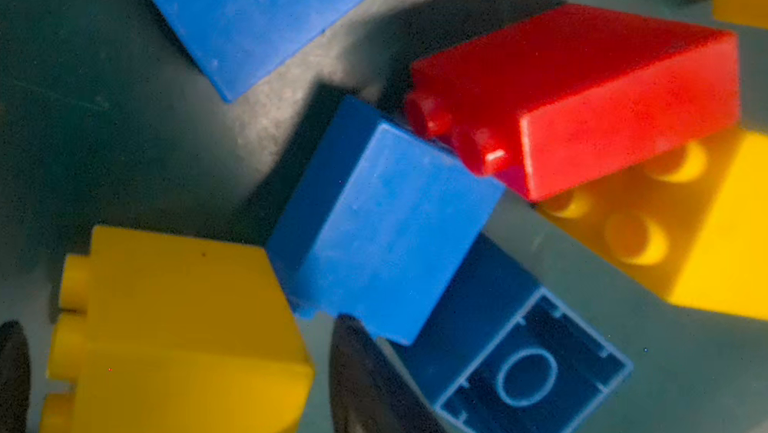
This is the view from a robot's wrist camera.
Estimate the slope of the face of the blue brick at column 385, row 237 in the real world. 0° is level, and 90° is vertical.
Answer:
1°
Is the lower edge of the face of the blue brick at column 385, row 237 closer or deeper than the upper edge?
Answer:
deeper
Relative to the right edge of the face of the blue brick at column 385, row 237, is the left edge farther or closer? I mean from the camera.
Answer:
closer
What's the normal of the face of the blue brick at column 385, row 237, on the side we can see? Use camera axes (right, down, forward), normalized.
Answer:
(0.42, 0.49, -0.76)
